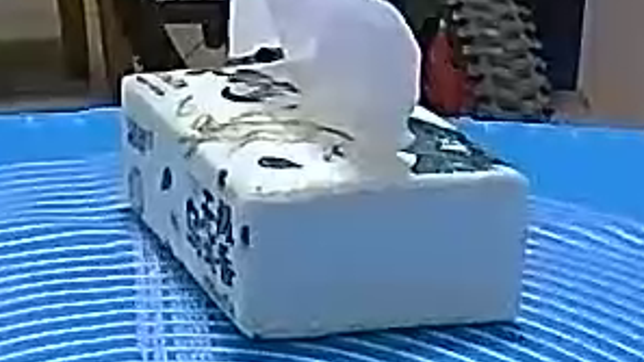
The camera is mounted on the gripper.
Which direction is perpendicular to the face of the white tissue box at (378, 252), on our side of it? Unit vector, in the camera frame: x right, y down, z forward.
(0.35, 0.26, -0.90)
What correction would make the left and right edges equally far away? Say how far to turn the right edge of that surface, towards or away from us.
turn it towards us by 23°
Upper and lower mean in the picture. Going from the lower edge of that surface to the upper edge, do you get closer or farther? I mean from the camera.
closer
